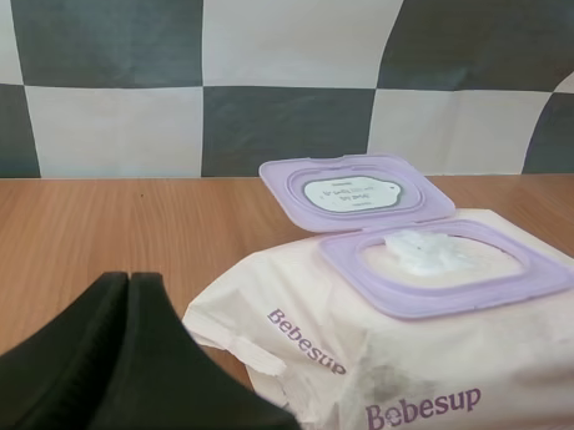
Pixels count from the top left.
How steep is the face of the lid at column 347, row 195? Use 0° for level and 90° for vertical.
8°
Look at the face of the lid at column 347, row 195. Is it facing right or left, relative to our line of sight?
right
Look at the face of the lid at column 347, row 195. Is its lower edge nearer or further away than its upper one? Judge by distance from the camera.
nearer
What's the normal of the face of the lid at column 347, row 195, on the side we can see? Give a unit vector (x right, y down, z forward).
(0.24, -0.77, -0.59)
